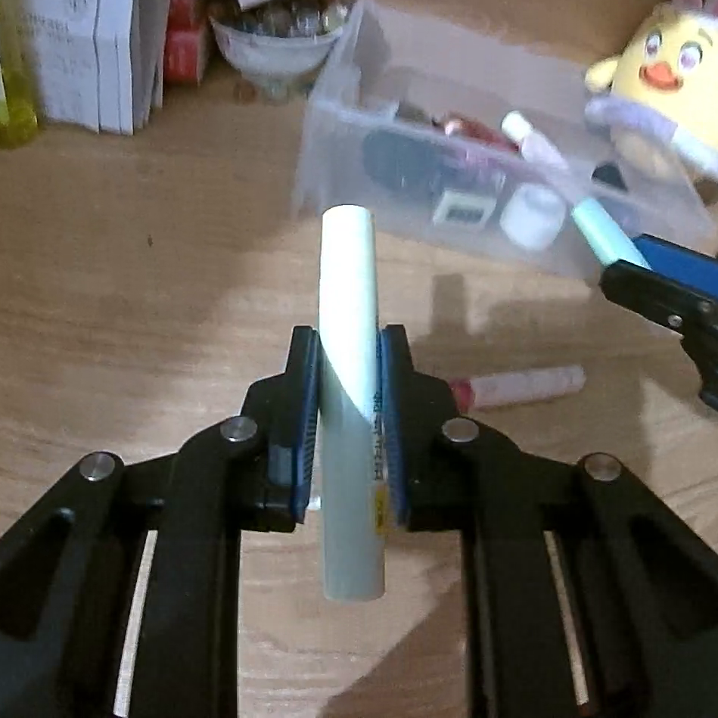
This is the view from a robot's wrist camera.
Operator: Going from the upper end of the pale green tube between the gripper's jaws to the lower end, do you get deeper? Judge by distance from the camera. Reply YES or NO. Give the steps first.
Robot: Ends: lower (357, 601); upper (346, 205)
Axis, upper to lower (right, down, forward): x=0.03, y=0.97, z=-0.26
Result: NO
